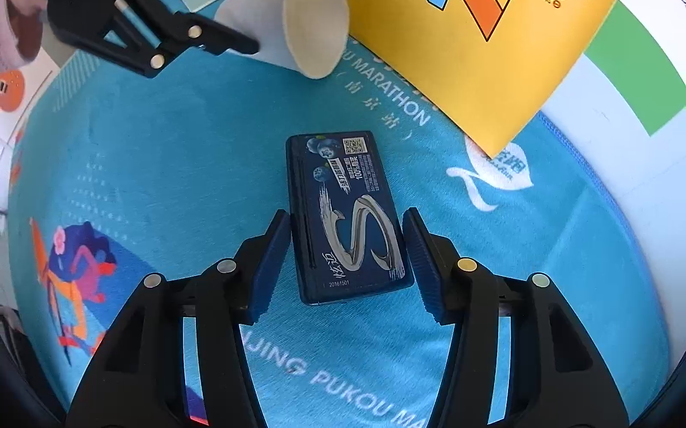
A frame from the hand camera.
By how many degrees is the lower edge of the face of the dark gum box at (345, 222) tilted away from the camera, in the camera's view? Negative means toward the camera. -18
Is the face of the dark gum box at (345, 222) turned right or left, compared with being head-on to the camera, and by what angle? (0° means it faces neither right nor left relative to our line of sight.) 6° right
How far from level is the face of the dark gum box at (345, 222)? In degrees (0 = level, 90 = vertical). 11°
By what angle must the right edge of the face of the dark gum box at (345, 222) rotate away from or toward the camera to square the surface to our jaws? turn it 6° toward the camera
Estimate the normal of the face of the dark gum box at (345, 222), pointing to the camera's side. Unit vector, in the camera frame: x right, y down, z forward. x=0.09, y=-0.34, z=-0.94
